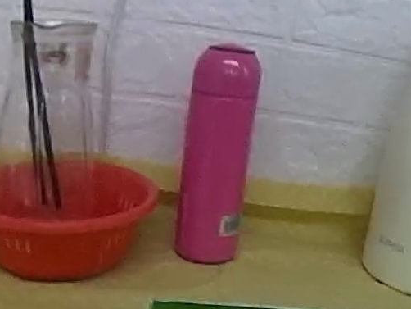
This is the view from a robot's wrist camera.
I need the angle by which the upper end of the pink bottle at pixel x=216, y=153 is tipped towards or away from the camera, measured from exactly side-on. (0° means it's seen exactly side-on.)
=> 13 degrees towards
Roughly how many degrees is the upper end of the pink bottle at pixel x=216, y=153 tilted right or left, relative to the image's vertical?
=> 7 degrees right
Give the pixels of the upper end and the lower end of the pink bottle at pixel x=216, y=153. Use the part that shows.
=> x=232, y=44 and x=205, y=263
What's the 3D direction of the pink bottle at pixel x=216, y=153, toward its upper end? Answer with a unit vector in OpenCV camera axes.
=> (0.10, -0.97, -0.21)
